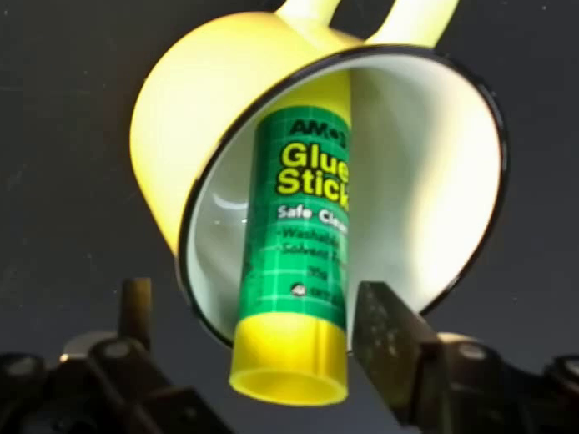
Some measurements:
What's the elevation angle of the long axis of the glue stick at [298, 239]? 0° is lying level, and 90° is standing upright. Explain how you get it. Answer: Ends: upper [306, 72]; lower [290, 405]
Axis, lower to upper (right, down, forward): x=0.04, y=-0.89, z=0.46
Up: x=0.43, y=0.44, z=-0.79
Result: 47°
